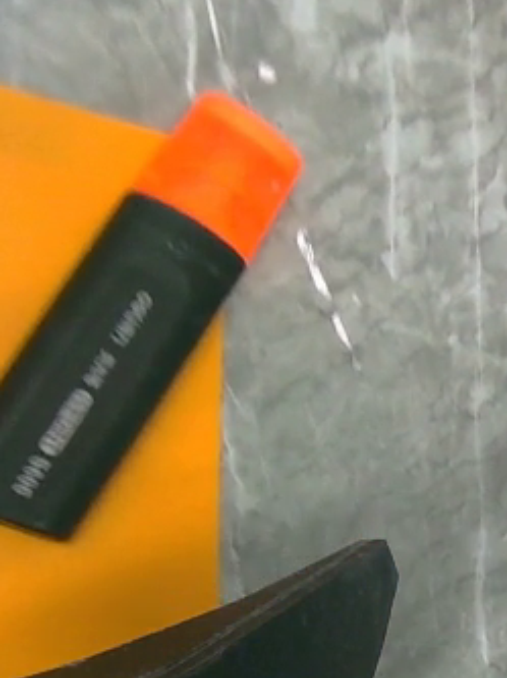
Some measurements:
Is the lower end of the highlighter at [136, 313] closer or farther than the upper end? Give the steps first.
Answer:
Ends: lower [14, 525]; upper [252, 113]
Axis, upper to lower (right, down, forward): x=-0.41, y=0.85, z=-0.33
Result: closer
